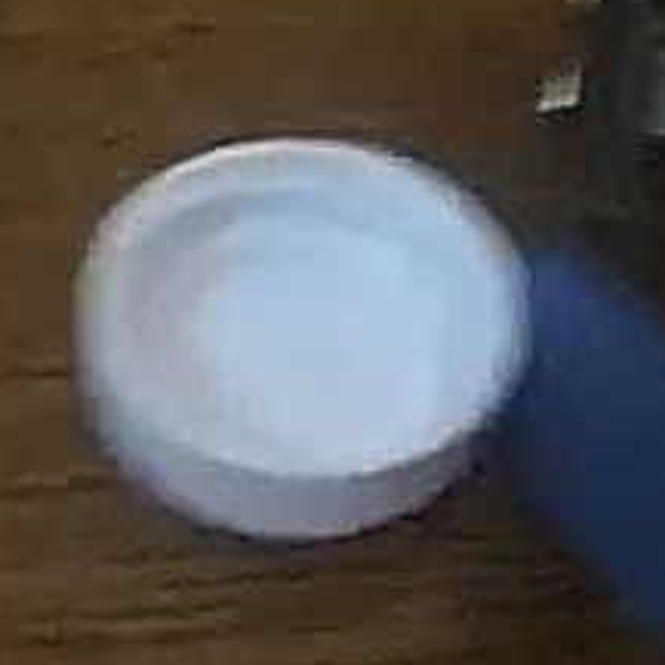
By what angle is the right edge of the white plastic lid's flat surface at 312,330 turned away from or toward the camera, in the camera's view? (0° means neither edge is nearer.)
3 degrees away.
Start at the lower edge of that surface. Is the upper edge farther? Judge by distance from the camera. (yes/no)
Yes.
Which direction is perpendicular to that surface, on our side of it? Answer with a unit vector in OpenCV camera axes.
[0.04, -0.56, -0.83]
